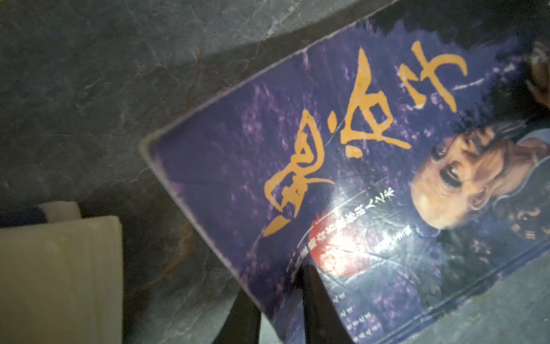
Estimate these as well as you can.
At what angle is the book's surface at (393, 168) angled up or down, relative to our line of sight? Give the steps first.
Normal (right, down, forward): [0.07, 0.06, -1.00]
Result: Down by 4 deg

